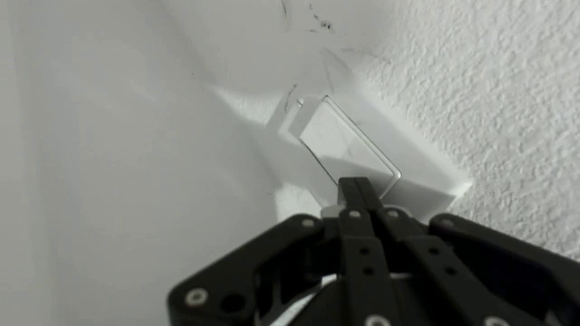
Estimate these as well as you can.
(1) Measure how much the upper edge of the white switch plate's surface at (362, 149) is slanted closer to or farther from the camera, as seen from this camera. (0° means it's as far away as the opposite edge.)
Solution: 3° farther
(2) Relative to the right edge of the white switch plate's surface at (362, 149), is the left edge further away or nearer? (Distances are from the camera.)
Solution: further away
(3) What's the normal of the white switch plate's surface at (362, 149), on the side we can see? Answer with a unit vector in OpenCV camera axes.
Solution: [-0.72, -0.01, -0.70]
